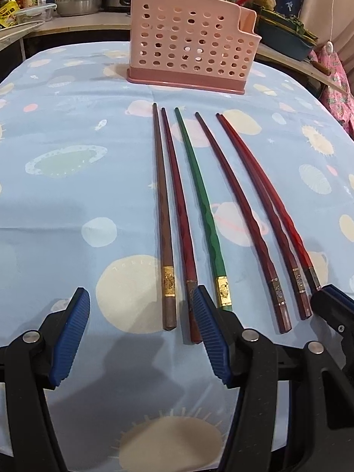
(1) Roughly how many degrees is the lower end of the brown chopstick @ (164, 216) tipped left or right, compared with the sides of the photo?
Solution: 4° right
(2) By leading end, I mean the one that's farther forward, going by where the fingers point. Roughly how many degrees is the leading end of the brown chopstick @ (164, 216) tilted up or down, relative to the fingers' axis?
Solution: 44° up
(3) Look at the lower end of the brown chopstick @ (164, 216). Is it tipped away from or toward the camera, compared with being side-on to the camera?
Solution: toward the camera
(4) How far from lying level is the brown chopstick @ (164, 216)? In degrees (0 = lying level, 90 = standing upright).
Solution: 0°
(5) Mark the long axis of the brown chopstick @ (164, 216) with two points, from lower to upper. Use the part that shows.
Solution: (169, 330) and (154, 103)
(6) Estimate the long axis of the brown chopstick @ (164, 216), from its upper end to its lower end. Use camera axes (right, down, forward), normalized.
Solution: x=0.08, y=0.88, z=-0.48
